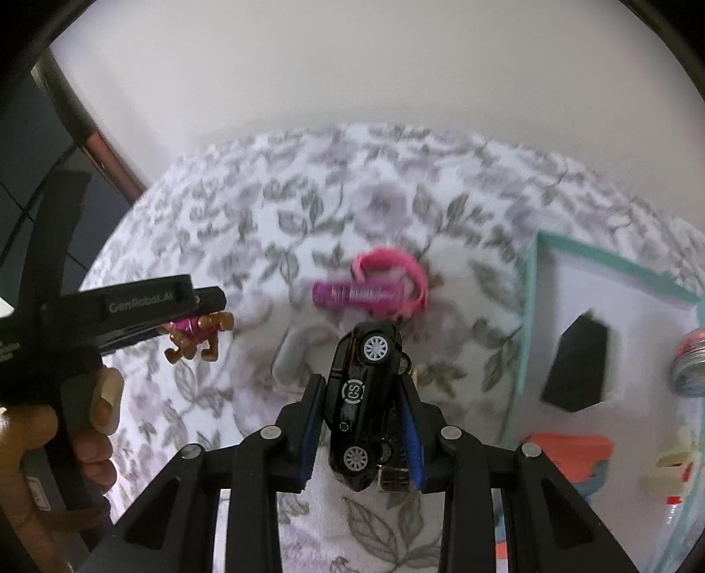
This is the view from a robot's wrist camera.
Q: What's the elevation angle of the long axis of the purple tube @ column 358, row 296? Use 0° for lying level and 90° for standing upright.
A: 20°.
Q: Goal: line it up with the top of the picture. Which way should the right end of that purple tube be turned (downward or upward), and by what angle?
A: Turn it 3° upward.
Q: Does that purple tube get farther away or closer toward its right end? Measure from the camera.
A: Closer.
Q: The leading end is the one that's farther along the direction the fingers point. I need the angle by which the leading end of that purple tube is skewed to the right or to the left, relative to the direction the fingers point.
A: 51° to the left.
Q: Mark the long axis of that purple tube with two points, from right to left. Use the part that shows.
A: column 403, row 298 and column 312, row 294
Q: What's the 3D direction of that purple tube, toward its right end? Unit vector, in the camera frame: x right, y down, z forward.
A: (0.76, 0.01, -0.65)
